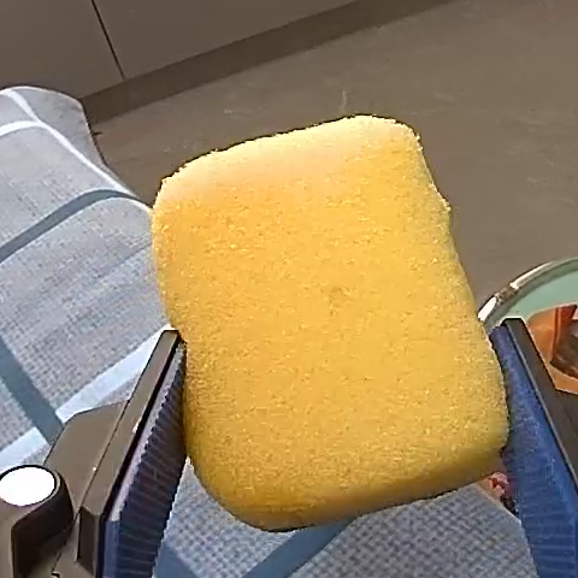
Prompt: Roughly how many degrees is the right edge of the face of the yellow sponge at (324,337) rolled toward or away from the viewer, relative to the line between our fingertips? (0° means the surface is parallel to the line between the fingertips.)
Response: 4 deg toward the viewer

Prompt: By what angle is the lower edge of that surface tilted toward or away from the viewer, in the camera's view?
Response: 21 deg toward the viewer

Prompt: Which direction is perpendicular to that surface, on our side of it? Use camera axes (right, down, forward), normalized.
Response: [-0.11, -0.42, -0.90]

